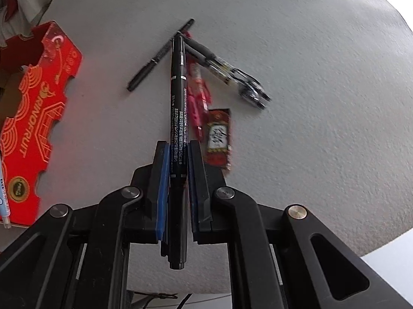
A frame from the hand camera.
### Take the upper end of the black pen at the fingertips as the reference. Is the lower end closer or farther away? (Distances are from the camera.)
closer

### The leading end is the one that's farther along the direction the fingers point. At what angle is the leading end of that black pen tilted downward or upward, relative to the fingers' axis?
46° upward

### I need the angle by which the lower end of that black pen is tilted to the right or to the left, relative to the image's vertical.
1° to the left

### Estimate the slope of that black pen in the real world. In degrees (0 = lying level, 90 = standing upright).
4°

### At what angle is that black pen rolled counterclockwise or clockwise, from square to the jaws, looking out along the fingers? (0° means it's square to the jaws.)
1° clockwise

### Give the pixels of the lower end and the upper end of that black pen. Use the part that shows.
176,269 and 179,32

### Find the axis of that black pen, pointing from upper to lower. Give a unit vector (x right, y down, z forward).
[0.03, 0.97, -0.23]

